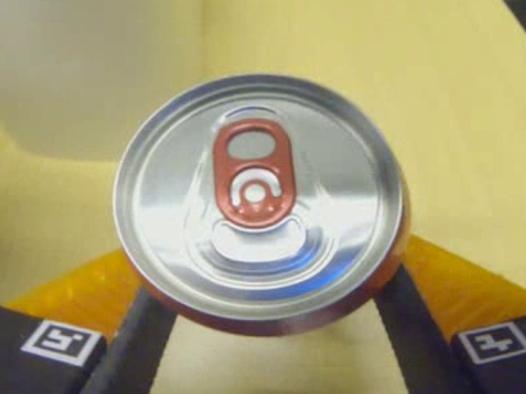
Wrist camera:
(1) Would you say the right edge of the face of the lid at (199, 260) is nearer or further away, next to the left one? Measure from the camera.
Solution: nearer
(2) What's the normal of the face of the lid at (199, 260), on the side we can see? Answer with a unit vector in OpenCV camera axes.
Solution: x=-0.11, y=-0.09, z=-0.99
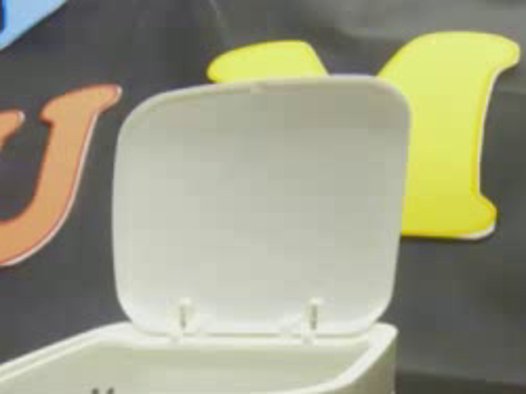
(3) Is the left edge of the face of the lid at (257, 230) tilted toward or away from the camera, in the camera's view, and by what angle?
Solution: 19 degrees away
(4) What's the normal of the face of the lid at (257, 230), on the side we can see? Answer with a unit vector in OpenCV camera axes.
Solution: x=-0.32, y=-0.04, z=-0.95
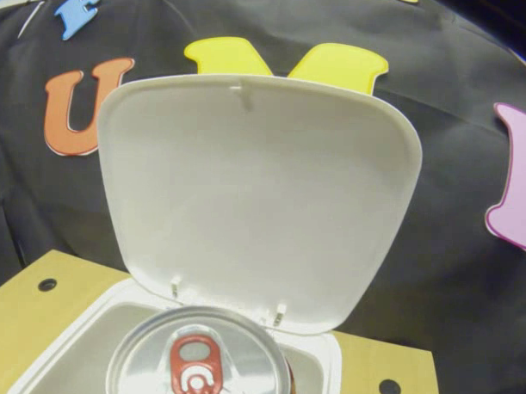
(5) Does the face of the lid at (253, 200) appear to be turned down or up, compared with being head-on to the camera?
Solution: down
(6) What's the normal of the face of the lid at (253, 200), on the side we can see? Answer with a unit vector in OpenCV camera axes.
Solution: x=-0.21, y=0.32, z=-0.93
